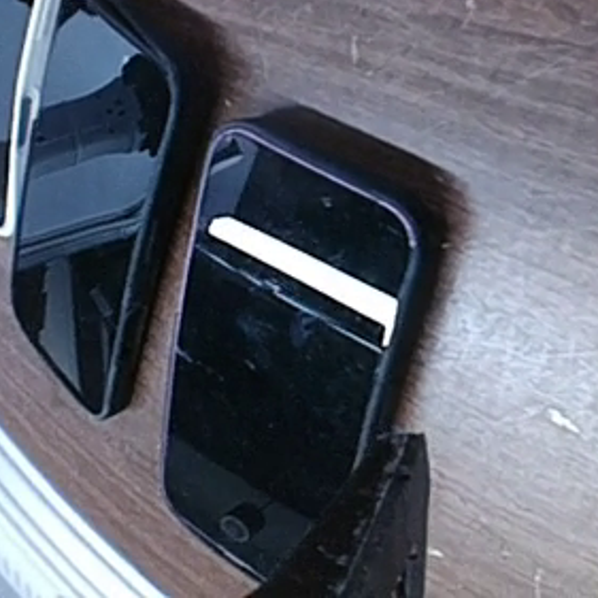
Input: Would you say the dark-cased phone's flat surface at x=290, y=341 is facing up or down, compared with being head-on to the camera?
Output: Down
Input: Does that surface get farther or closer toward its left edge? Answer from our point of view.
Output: Farther
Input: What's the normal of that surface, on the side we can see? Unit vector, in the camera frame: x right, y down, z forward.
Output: (-0.60, 0.25, -0.76)
